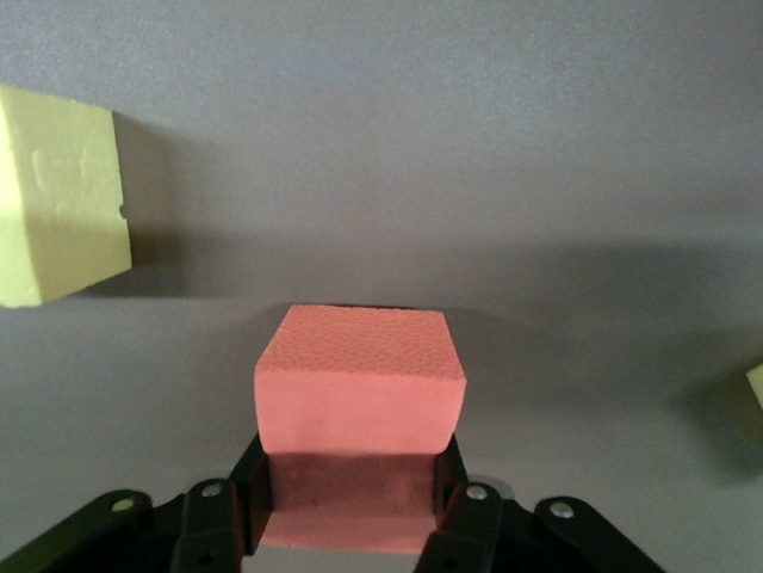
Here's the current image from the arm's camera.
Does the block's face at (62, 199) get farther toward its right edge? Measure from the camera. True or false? true
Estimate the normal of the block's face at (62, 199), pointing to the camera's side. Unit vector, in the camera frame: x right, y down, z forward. (1.00, -0.02, 0.05)
